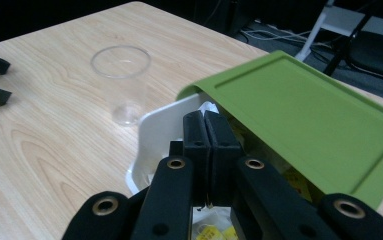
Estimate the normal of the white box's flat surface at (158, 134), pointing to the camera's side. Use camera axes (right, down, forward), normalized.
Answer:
[0.55, 0.61, -0.57]
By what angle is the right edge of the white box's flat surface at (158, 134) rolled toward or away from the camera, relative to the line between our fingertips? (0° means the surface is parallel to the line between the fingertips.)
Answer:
31° away.
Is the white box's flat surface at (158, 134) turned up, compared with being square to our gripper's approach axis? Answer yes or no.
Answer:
No.
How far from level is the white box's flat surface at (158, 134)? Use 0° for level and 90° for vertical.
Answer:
87°.
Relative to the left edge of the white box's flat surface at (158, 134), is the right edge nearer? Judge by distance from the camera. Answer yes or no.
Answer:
No.
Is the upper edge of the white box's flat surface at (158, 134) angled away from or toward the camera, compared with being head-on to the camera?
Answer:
Toward.
